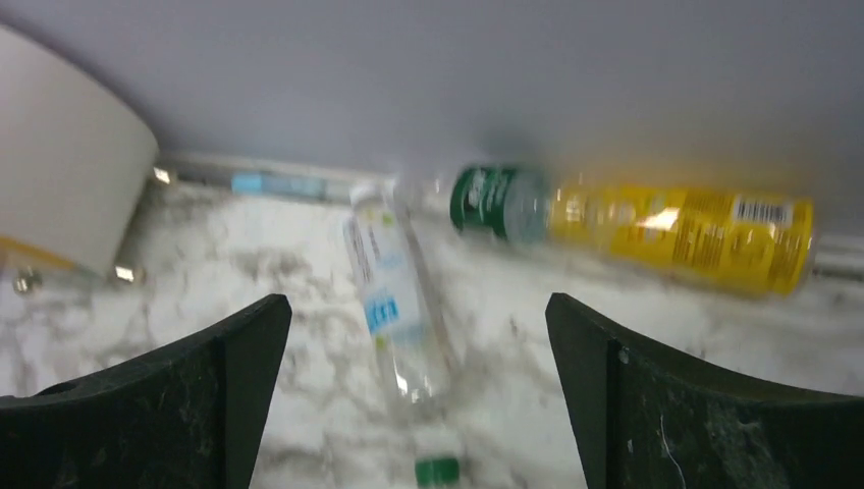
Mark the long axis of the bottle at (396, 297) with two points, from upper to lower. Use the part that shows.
(365, 183) and (428, 415)
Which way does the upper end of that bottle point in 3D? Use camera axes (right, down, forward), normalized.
[-0.28, -0.85, 0.44]
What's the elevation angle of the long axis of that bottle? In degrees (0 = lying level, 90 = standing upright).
0°.
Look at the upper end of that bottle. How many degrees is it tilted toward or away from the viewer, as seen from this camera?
Away from the viewer by 22°.
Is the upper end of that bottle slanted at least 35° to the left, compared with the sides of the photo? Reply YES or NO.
NO
